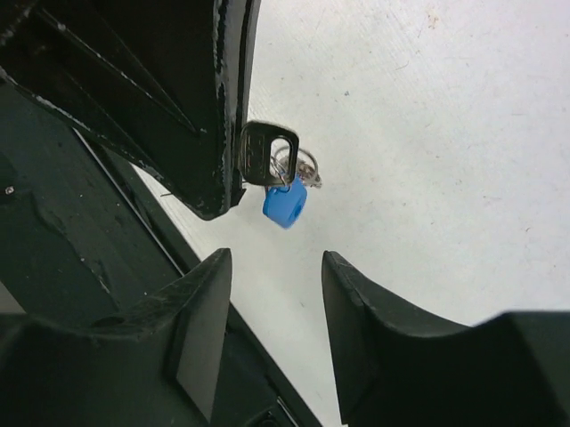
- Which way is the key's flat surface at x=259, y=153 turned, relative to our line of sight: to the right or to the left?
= to the left
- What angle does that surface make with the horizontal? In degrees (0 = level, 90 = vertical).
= 40 degrees
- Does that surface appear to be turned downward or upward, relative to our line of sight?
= downward
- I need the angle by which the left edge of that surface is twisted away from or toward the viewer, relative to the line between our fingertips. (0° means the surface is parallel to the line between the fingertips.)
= 7 degrees away from the viewer
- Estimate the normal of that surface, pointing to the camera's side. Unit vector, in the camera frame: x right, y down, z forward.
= [-0.12, 0.61, -0.78]
